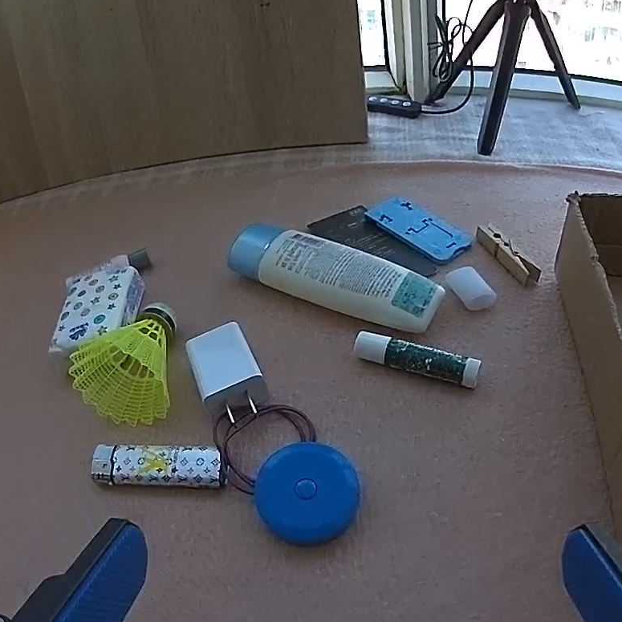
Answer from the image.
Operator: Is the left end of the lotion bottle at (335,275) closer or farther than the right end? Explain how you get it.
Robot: Ends: left (232,239); right (438,313)
Axis, right to left (right, down, forward): [-0.84, -0.34, 0.43]
Result: Farther.
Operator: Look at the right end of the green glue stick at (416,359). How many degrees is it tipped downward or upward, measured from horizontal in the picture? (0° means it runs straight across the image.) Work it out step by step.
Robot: Ends: right (478,377); left (354,342)
Result: 16° down.
